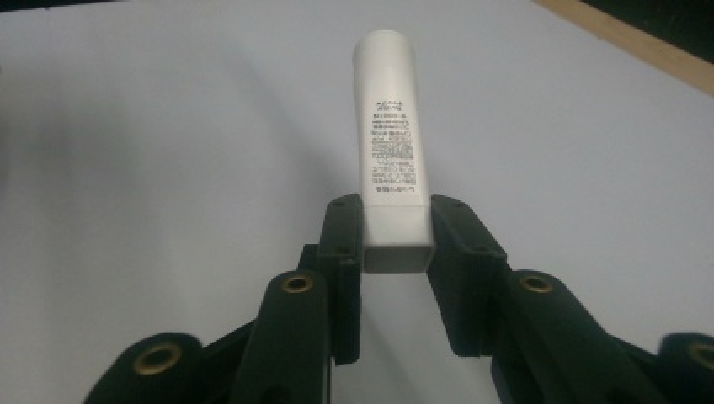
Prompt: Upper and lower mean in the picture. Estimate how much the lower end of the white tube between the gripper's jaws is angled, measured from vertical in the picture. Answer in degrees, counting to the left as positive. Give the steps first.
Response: Ends: lower <401, 273>; upper <380, 30>
Result: -5

